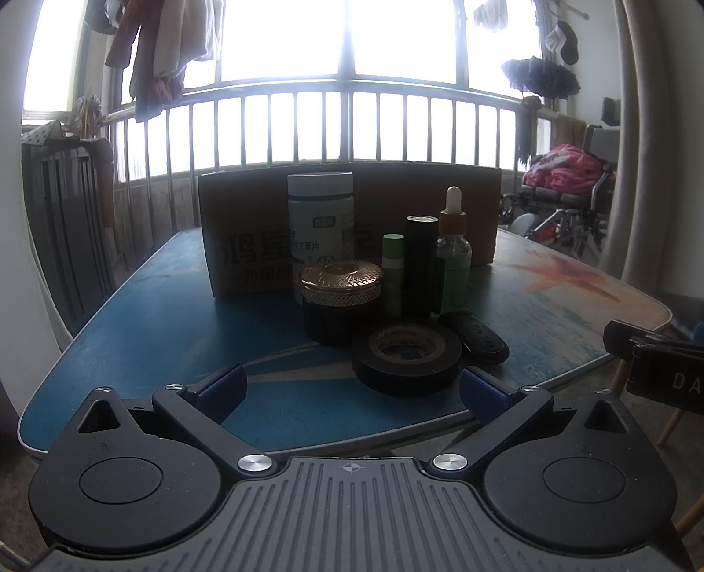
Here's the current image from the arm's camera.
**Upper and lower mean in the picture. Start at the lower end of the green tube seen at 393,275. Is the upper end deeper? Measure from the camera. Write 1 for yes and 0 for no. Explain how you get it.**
Ends: upper 393,233; lower 392,317
Axis, lower to upper (right, down, forward): [-0.01, -0.98, -0.20]
Result: 0

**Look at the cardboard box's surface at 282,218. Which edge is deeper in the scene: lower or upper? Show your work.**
Normal (right, down, forward): [0.27, 0.35, -0.90]
Result: The lower edge

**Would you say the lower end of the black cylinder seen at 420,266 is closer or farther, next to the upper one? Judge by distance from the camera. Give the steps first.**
Ends: lower 416,317; upper 423,215
Axis, upper to lower (right, down, forward): [-0.01, 0.95, 0.30]
Result: Farther

